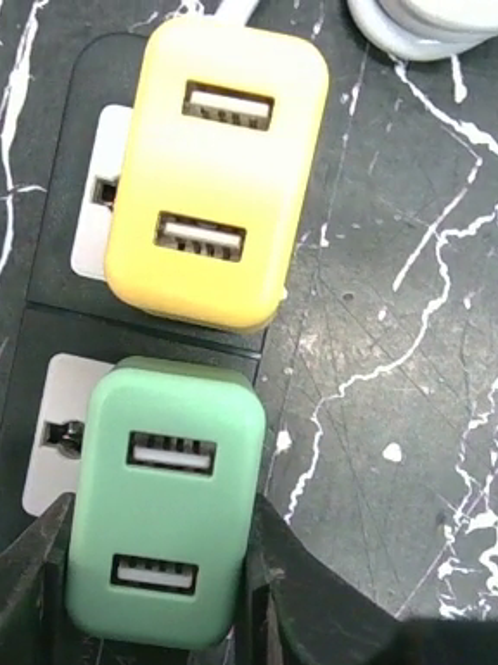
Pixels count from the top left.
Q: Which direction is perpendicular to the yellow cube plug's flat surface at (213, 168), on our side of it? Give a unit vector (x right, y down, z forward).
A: (0.00, 0.01, -1.00)
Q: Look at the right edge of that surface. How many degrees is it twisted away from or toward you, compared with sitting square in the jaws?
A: toward me by 4 degrees
